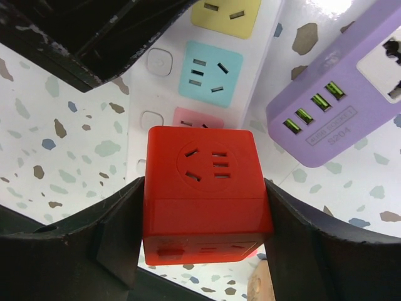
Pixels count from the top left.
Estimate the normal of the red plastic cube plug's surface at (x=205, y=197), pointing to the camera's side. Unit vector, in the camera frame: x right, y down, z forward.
[0.14, -0.56, -0.81]
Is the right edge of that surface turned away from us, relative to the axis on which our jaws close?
Yes.
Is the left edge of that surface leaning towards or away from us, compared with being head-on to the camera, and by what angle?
10° towards.
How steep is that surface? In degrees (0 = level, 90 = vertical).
69°.
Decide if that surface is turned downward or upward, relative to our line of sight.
Up.
